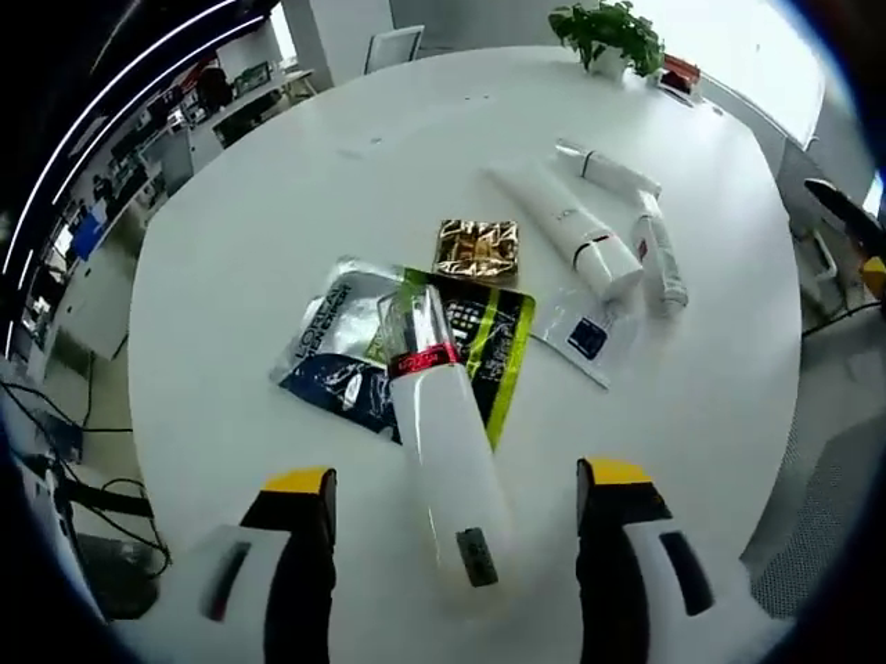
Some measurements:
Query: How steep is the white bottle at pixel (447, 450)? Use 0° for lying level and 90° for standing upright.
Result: 1°.
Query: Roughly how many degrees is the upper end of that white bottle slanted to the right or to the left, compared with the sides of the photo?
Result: 15° left.
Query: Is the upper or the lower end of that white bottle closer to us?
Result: Lower.
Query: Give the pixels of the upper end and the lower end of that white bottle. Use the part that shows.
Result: (406, 286) and (494, 607)
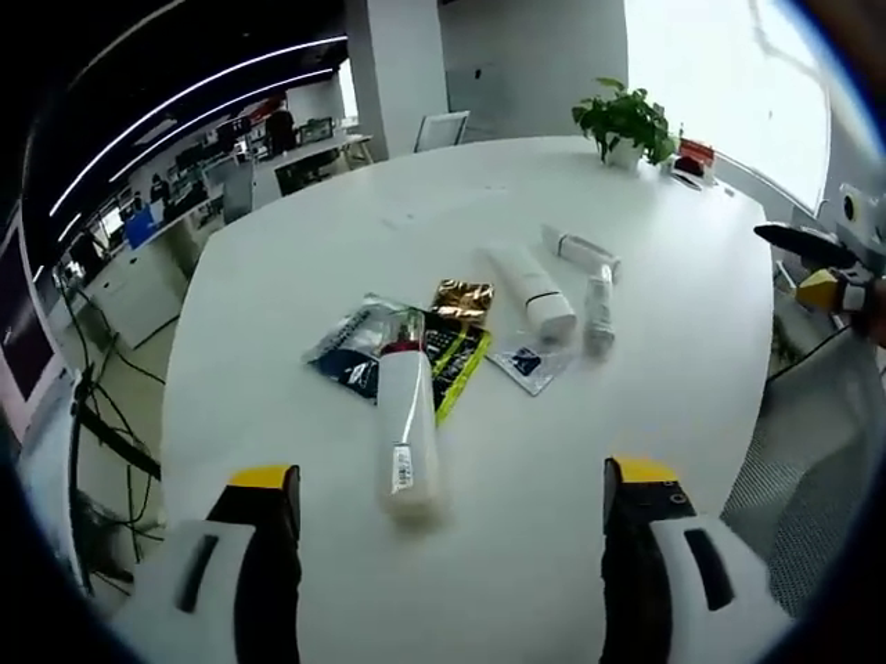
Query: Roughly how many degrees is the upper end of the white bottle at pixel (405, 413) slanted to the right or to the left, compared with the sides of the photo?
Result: 2° left.
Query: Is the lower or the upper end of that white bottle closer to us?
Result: Lower.
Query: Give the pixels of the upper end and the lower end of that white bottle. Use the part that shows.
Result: (403, 309) and (411, 517)
